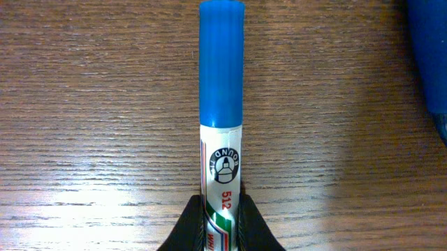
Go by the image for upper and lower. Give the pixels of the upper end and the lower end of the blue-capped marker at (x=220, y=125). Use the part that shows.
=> (x=219, y=0) and (x=222, y=250)
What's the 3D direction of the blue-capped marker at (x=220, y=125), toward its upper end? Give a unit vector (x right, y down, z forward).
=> (-0.01, -0.98, -0.22)
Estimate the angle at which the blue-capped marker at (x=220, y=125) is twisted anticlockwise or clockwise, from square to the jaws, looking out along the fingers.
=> 1 deg anticlockwise
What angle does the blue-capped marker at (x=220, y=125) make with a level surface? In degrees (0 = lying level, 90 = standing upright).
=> 2 deg
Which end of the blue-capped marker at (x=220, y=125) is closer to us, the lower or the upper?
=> upper
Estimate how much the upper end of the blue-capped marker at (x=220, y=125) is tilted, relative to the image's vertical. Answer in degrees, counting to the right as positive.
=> -1
